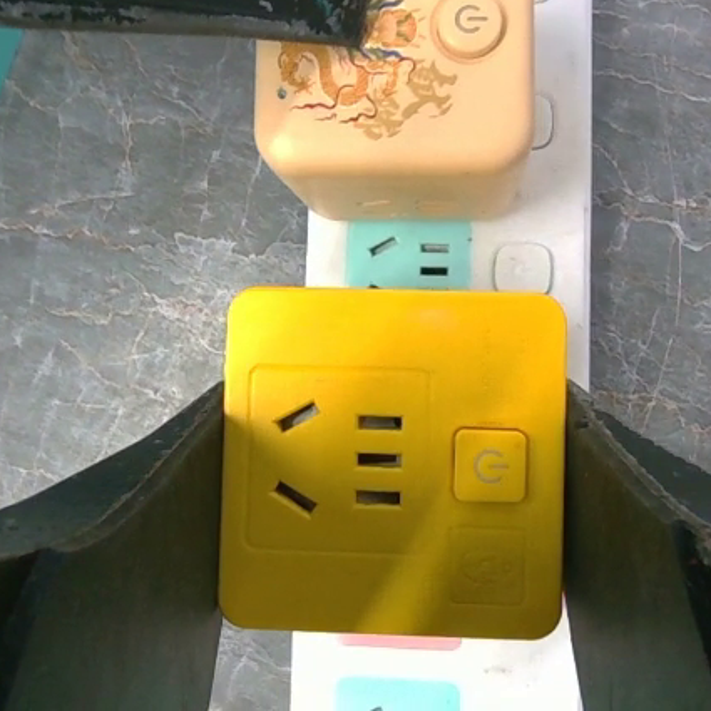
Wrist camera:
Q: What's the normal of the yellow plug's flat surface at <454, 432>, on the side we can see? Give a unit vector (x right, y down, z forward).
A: x=-0.10, y=0.01, z=-1.00
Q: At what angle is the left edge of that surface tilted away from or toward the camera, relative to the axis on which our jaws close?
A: away from the camera by 2°
